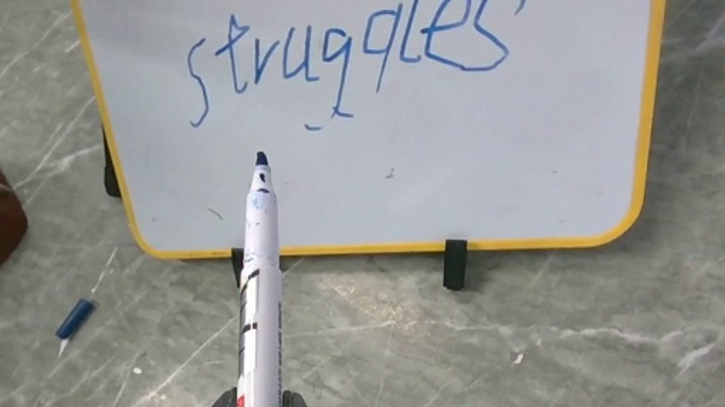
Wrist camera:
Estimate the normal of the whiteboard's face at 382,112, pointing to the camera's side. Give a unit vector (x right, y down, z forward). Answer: x=-0.28, y=0.22, z=-0.94
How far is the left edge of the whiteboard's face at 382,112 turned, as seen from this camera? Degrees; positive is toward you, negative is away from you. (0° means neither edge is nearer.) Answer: -14
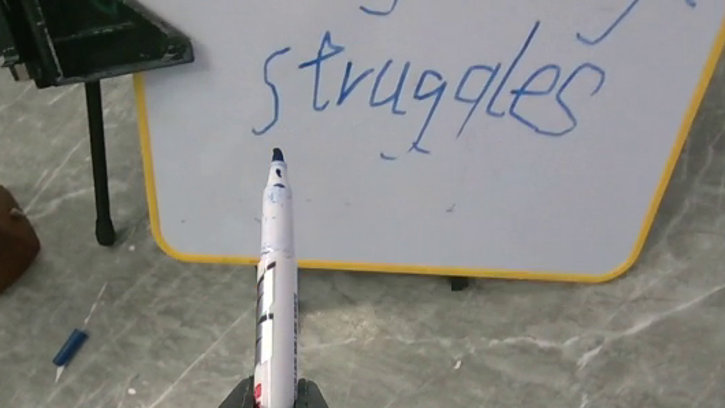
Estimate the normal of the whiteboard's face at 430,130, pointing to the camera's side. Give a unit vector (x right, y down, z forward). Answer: x=0.02, y=0.37, z=-0.93
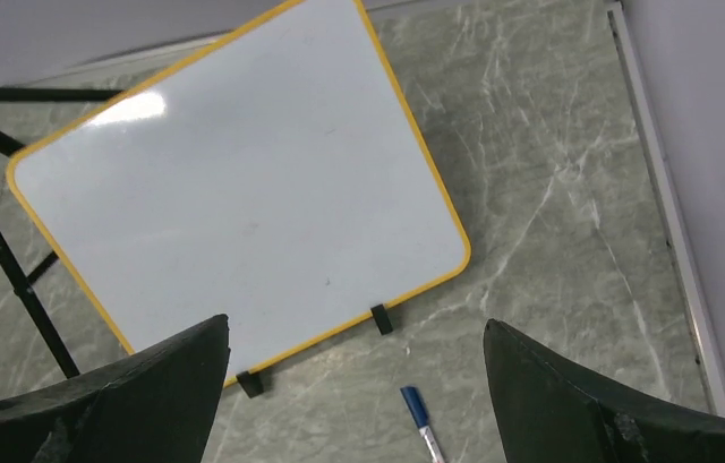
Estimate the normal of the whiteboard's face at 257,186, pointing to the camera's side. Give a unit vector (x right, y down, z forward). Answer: x=0.02, y=0.19, z=-0.98
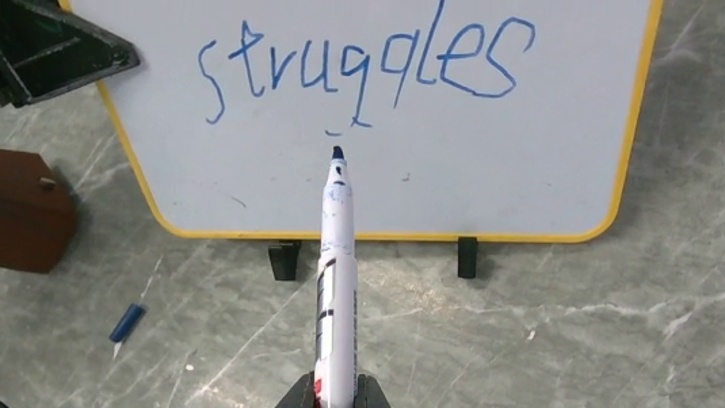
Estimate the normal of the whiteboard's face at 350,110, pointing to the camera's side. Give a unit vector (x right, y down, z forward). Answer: x=-0.19, y=0.49, z=-0.85
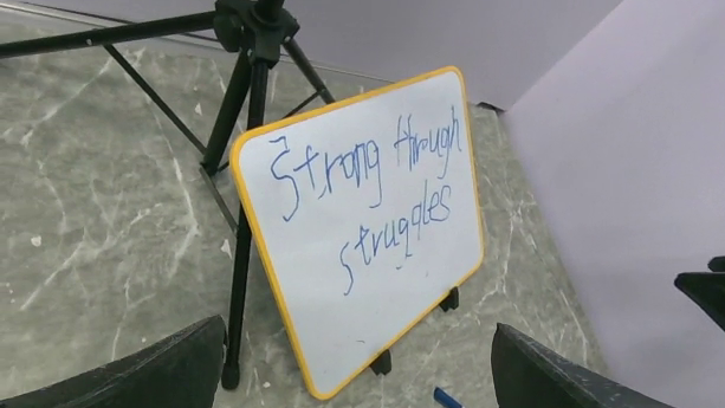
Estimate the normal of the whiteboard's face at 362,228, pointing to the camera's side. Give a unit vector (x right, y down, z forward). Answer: x=0.72, y=0.05, z=-0.70
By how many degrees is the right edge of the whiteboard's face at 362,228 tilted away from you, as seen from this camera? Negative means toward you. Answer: 46
